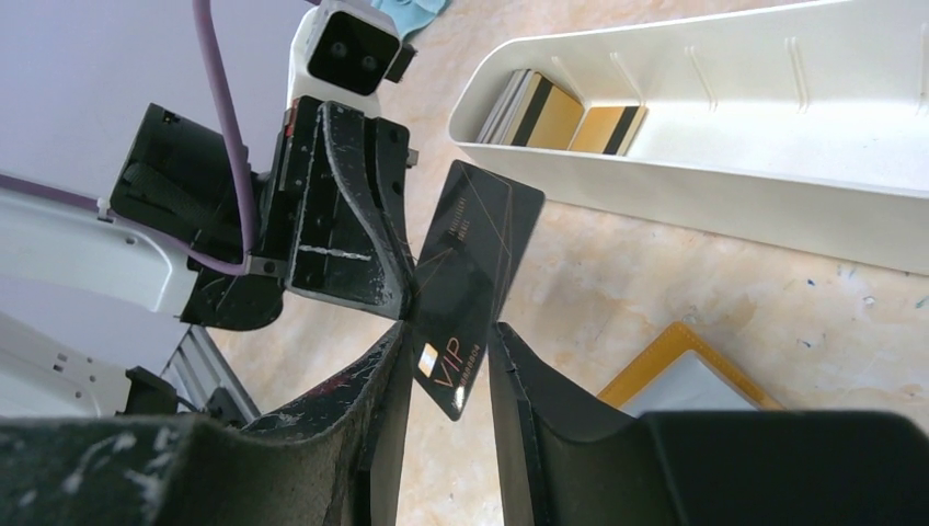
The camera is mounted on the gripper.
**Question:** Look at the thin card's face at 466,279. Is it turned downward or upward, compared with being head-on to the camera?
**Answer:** up

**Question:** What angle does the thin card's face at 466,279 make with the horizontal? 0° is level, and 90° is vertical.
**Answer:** 17°

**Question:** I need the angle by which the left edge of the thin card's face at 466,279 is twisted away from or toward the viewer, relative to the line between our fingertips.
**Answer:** 50° away

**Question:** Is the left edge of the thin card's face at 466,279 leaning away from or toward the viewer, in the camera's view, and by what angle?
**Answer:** 50° away

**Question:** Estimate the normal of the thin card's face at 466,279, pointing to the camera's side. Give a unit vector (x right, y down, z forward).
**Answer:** [-0.76, -0.16, -0.63]

